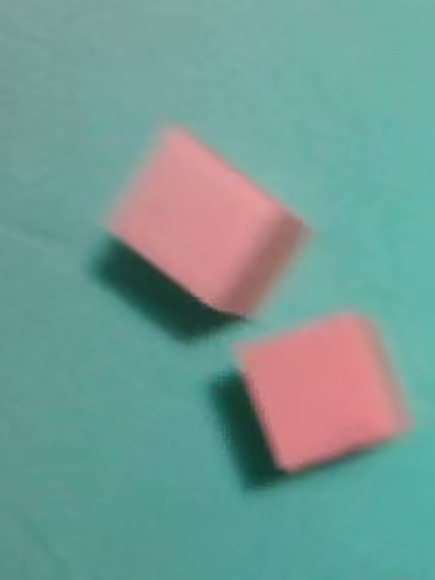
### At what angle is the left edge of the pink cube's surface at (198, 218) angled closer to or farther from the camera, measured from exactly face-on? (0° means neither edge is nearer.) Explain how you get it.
Normal (right, down, forward): [-0.41, -0.02, -0.91]
Result: 25° farther from the camera

